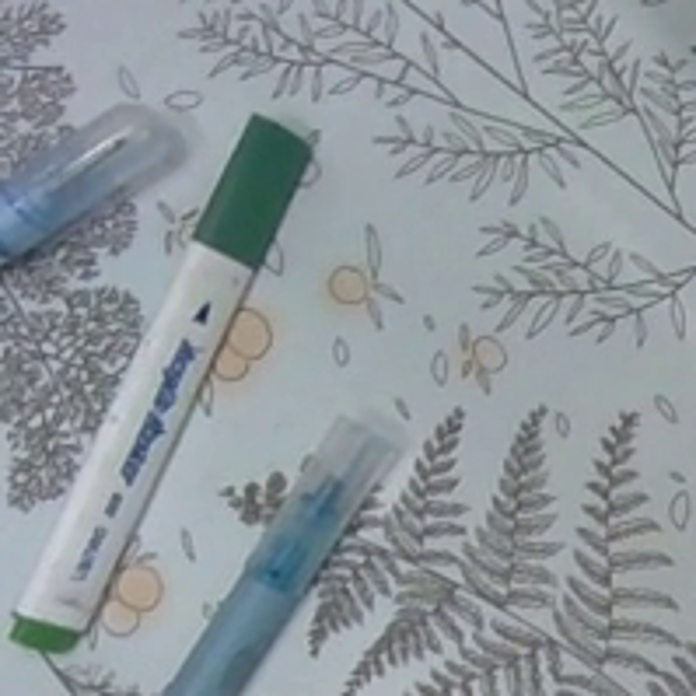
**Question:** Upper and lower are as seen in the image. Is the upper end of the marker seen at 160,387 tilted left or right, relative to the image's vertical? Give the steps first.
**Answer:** Ends: upper 282,129; lower 37,651
Result: right

